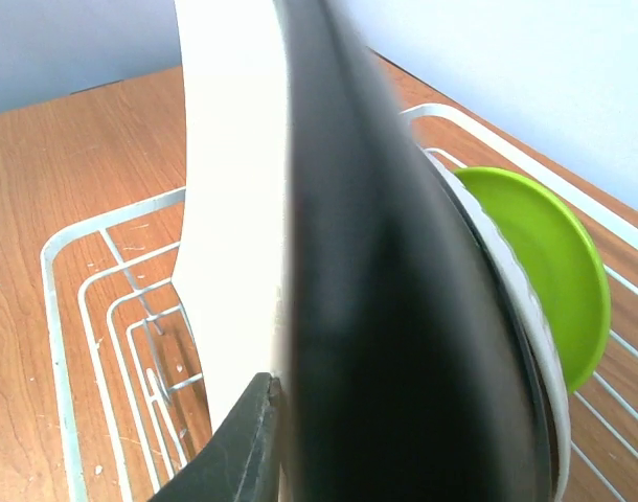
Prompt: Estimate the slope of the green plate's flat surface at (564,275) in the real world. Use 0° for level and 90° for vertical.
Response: 77 degrees

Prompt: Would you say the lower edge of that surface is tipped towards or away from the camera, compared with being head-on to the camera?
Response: away

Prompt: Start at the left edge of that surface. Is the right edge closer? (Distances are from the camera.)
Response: yes

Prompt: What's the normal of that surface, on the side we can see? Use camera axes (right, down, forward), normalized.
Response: x=-0.89, y=0.15, z=-0.43

